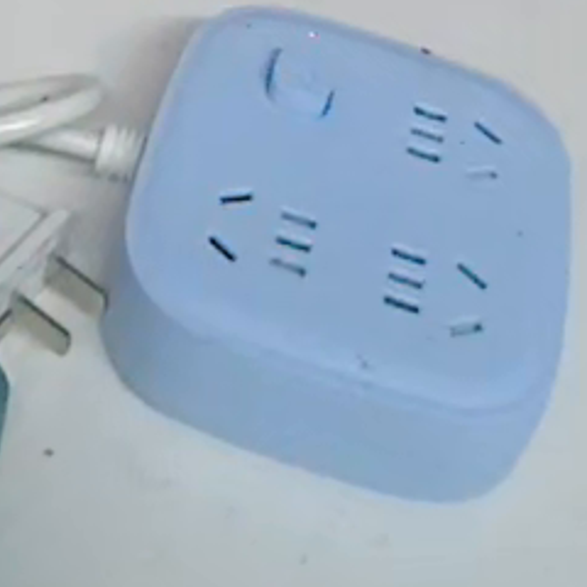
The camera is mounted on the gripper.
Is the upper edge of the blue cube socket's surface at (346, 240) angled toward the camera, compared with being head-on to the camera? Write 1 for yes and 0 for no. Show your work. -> Normal (right, down, forward): [0.22, -0.63, -0.75]
Result: 0
